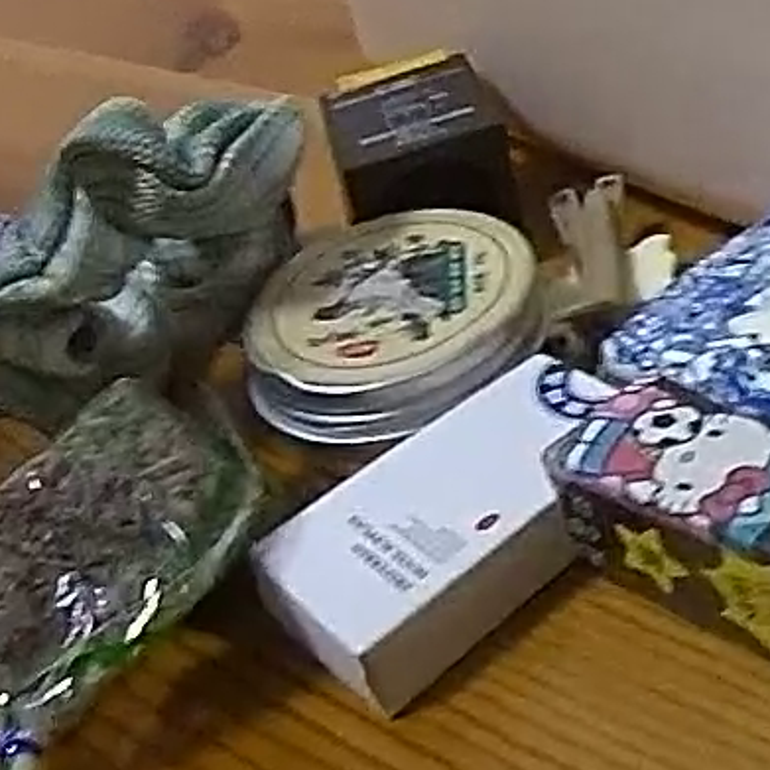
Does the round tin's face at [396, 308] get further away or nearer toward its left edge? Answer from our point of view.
Further away.
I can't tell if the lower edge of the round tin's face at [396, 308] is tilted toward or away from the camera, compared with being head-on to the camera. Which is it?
Toward.
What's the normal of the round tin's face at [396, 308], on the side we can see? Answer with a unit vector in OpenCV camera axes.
[-0.24, -0.79, -0.57]
